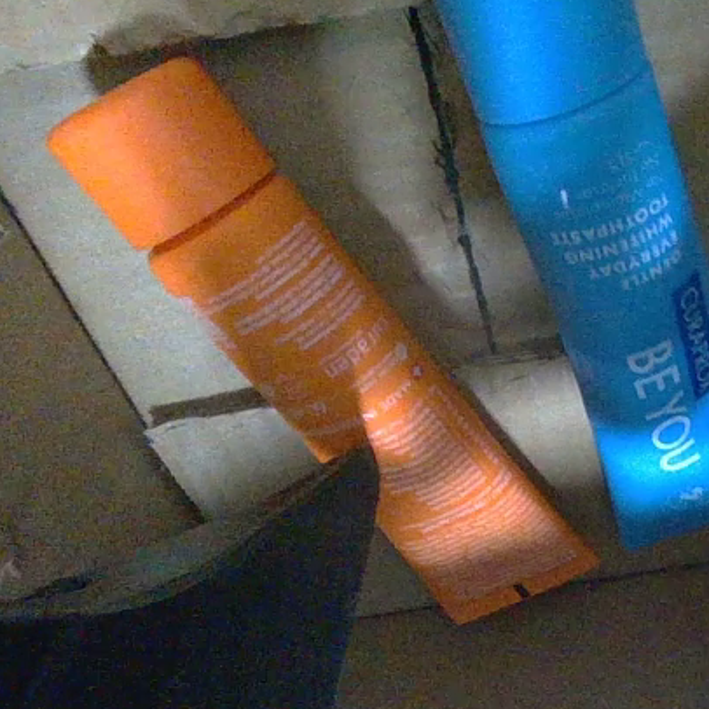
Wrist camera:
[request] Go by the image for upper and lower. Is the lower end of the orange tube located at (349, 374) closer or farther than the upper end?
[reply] farther
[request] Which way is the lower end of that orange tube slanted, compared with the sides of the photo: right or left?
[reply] right
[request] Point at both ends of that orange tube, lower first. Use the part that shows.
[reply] (547, 610) and (115, 89)
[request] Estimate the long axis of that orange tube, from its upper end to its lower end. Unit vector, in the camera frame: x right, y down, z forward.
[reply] [0.56, 0.73, 0.39]
